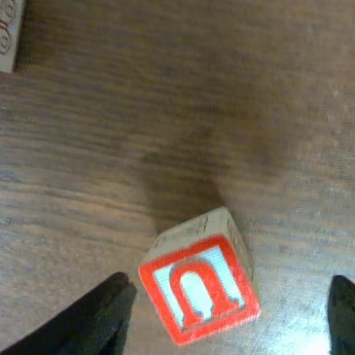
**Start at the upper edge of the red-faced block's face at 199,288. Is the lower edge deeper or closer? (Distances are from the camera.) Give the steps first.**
Normal (right, down, forward): x=-0.13, y=0.15, z=-0.98
Result: deeper

